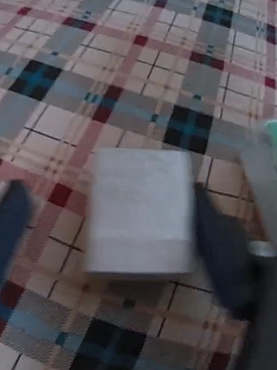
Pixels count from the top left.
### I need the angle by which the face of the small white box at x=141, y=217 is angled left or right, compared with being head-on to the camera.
Right by 4°

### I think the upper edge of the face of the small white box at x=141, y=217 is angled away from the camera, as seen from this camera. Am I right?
Yep

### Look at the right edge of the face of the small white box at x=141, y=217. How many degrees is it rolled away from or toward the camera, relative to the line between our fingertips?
Toward by 3°

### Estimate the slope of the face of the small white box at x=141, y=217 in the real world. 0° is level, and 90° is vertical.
4°

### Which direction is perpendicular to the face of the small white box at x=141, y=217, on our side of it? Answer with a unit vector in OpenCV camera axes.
[0.05, -0.40, -0.91]

